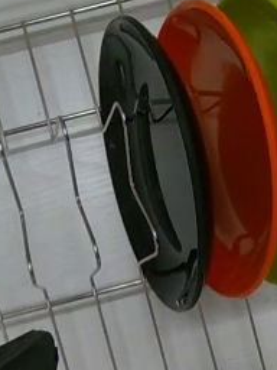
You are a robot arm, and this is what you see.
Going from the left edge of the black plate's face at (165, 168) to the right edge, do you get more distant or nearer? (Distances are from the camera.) nearer
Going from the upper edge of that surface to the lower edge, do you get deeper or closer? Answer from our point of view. deeper
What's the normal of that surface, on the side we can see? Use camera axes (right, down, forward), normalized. (-0.94, 0.19, -0.27)
